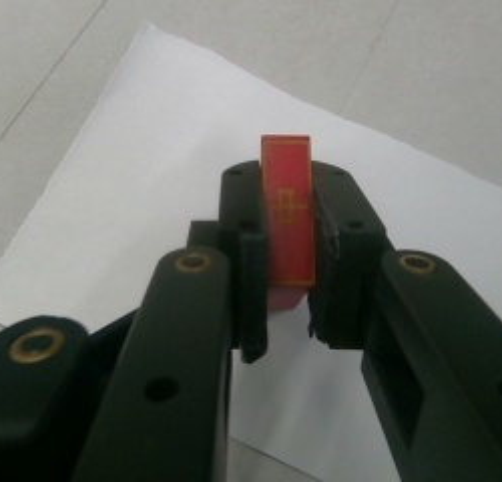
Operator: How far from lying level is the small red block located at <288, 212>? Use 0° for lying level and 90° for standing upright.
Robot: 3 degrees.
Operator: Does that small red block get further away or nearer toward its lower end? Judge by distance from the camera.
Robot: Nearer.
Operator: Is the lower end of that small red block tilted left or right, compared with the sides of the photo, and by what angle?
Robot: Right by 4 degrees.
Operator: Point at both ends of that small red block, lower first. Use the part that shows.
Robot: <294, 288> and <282, 133>
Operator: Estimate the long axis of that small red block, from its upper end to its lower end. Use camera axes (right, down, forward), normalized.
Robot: (0.06, 0.98, -0.21)
